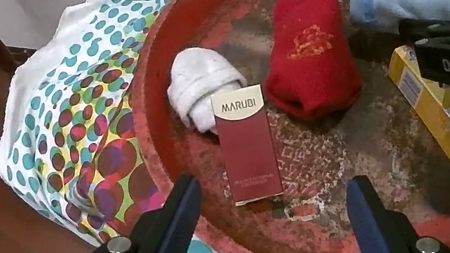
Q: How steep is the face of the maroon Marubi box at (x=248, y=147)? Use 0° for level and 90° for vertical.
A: 31 degrees.
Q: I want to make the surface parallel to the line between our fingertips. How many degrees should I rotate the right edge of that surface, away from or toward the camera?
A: Turn it 3 degrees toward the camera.
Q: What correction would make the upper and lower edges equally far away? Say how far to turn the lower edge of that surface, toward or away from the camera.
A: Turn it 4 degrees toward the camera.
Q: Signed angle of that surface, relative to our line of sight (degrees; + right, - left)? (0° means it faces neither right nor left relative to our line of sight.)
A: -1
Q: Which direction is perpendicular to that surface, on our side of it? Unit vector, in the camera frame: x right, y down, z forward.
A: (-0.08, 0.01, -1.00)
